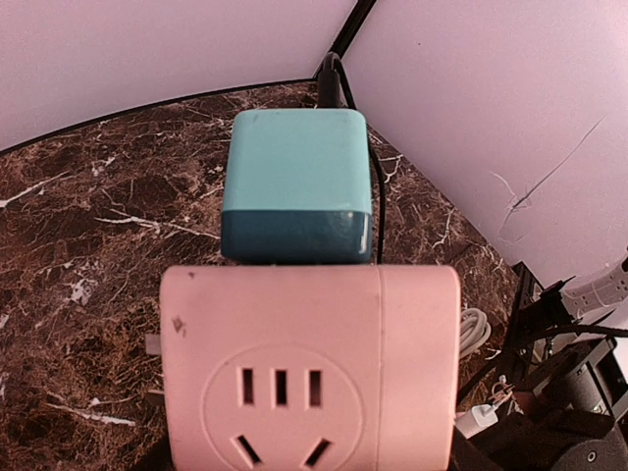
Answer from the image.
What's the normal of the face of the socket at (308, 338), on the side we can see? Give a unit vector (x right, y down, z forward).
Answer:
[0.03, -0.15, -0.99]
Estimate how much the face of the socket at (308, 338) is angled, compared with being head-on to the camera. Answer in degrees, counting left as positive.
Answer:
-1
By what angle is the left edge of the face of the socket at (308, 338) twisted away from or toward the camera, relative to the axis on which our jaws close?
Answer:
1 degree toward the camera
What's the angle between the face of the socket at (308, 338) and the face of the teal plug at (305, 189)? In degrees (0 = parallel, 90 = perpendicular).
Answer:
7 degrees
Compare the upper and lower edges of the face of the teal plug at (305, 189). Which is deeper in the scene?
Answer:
the upper edge
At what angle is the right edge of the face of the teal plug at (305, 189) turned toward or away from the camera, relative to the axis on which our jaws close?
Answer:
2 degrees toward the camera
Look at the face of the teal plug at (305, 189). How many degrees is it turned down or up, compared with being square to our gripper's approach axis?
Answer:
38 degrees up
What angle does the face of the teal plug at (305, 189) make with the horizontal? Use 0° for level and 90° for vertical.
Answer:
37 degrees
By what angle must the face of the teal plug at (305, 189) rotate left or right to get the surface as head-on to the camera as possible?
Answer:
turn it 4 degrees right
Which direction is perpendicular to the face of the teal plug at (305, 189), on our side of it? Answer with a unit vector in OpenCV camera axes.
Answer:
[-0.04, -0.25, -0.97]
